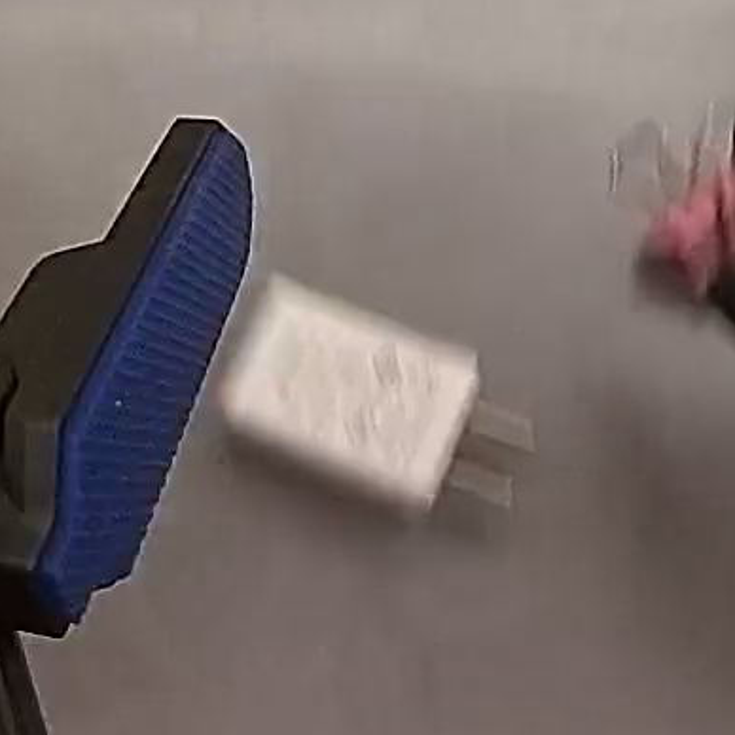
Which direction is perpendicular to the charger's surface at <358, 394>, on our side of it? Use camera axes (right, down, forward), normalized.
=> (-0.01, -0.27, -0.96)
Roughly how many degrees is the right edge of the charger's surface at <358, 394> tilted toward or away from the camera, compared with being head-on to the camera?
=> 1 deg toward the camera.
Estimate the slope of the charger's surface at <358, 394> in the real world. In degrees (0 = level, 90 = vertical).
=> 5 deg.
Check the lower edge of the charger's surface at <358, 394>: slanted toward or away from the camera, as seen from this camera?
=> Toward the camera.
